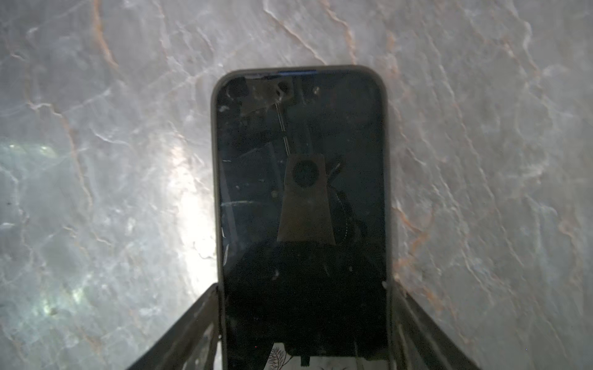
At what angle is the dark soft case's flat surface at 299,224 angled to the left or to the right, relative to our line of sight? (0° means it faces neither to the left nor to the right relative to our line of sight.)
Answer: 0°.
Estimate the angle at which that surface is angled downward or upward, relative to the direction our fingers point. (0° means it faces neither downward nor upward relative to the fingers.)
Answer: Upward by 26°.
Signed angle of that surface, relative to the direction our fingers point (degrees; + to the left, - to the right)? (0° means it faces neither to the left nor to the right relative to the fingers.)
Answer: -1
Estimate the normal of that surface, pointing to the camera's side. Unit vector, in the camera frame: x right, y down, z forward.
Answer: (-0.01, 0.04, -1.00)
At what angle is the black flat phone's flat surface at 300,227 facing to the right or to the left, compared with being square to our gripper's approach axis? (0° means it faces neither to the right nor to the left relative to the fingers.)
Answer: To the right by 1°.
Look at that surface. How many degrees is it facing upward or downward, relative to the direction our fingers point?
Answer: Upward by 26°.
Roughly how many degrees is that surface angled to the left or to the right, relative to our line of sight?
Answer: 0°.
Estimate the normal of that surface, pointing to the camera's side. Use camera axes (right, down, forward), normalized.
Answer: (-0.01, 0.04, -1.00)
